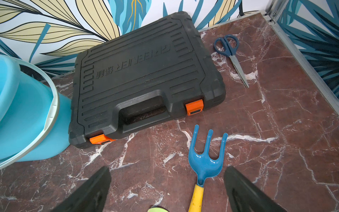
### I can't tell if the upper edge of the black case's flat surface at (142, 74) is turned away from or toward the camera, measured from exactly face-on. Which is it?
away

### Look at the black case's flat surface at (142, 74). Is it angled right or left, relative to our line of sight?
left

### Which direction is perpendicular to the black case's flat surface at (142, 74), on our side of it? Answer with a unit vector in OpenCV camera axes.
x=-0.19, y=-0.37, z=-0.91

